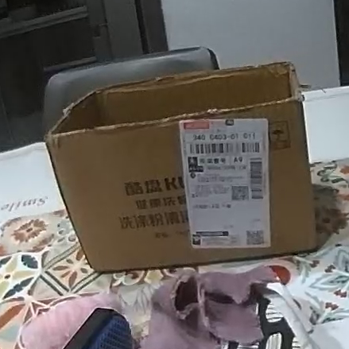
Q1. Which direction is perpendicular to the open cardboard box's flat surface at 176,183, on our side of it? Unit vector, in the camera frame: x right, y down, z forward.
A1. x=-0.16, y=0.46, z=-0.87

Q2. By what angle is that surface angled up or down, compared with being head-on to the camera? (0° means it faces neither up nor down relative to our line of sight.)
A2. 29° down

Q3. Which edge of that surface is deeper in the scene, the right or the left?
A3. left

